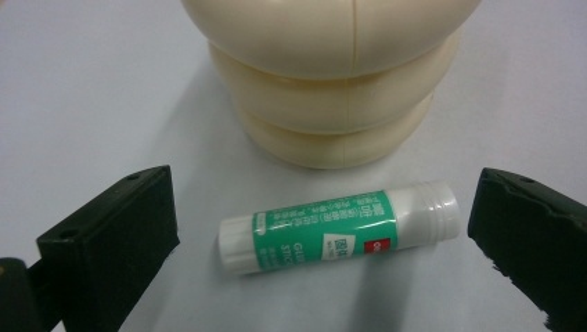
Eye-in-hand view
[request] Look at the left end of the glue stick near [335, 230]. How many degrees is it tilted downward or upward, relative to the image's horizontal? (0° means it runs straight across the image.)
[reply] downward by 10°
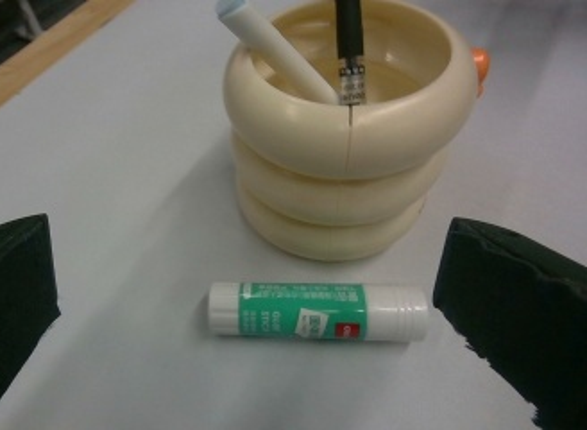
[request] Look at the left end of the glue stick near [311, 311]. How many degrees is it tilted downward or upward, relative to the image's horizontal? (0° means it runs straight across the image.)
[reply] upward by 2°
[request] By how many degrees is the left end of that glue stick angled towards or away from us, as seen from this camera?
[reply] towards us by 5°
